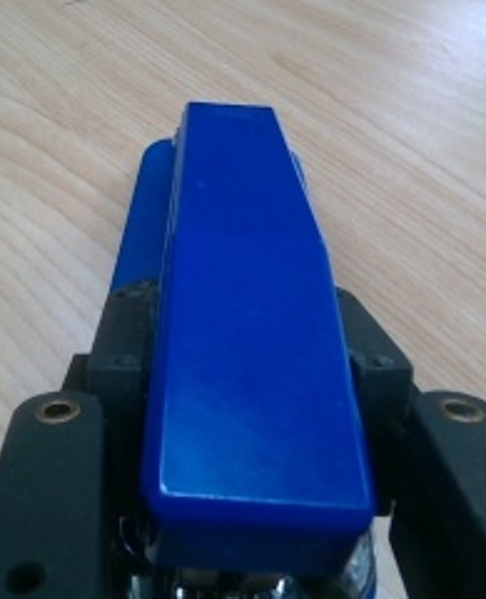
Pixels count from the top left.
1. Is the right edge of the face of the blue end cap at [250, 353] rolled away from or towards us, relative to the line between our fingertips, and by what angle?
1 degree away from us
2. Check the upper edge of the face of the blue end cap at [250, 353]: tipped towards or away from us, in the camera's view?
away from us
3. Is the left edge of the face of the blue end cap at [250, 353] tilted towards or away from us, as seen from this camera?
towards us
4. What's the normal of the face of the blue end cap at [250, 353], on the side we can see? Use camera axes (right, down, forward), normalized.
[0.10, -0.70, -0.71]
